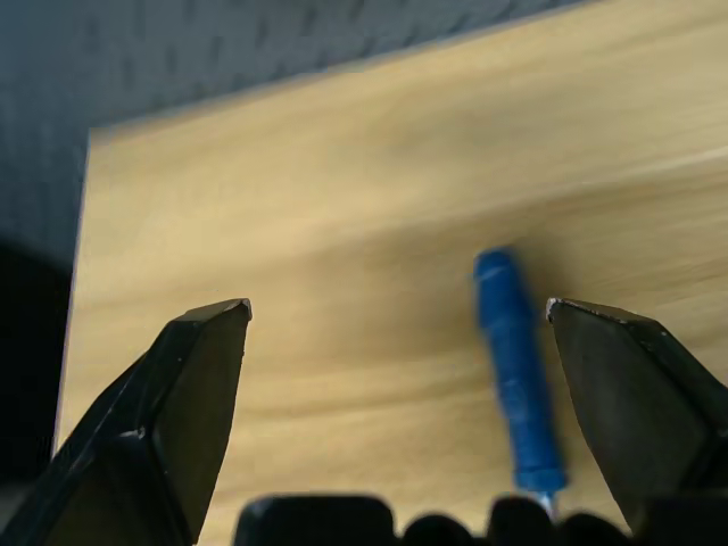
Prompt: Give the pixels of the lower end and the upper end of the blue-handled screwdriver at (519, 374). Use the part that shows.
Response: (548, 517) and (493, 250)

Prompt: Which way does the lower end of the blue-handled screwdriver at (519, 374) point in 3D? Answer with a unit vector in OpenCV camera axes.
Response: [0.11, 0.94, -0.32]

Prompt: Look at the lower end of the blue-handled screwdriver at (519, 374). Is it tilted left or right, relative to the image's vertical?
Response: Right.

